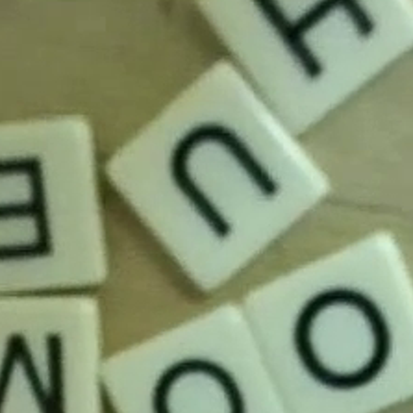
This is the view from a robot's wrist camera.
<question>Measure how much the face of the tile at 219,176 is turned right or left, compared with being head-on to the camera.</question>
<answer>Left by 5°</answer>
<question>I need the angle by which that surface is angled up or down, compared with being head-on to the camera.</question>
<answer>0°</answer>
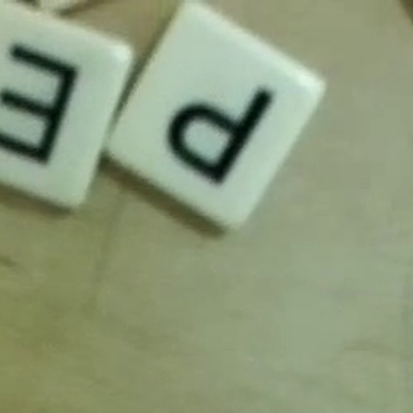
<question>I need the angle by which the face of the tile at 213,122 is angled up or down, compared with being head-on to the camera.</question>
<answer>Down by 2°</answer>
